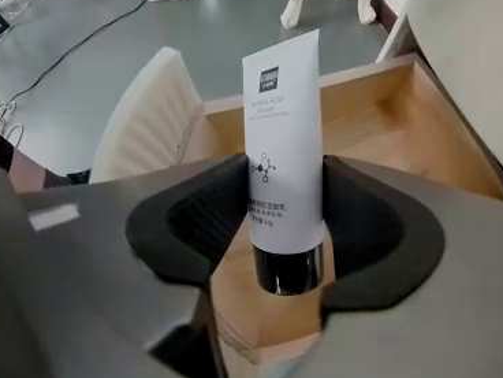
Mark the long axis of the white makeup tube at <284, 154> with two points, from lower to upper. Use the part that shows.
<286, 295> and <284, 31>
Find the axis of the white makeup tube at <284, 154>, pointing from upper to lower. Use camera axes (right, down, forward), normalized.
(0.01, 0.95, 0.30)
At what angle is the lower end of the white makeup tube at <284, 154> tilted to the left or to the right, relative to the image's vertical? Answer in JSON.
{"direction": "none", "degrees": 0}
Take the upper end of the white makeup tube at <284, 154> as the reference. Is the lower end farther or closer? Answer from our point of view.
farther
